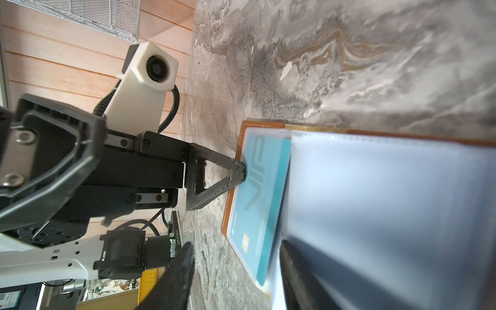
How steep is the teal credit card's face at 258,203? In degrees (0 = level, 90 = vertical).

3°.

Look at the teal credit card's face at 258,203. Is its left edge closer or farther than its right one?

Farther.

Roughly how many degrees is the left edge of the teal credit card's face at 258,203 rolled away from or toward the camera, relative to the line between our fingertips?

Away by 66°.

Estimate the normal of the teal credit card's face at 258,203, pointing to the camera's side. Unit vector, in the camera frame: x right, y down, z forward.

[-0.88, -0.10, -0.46]

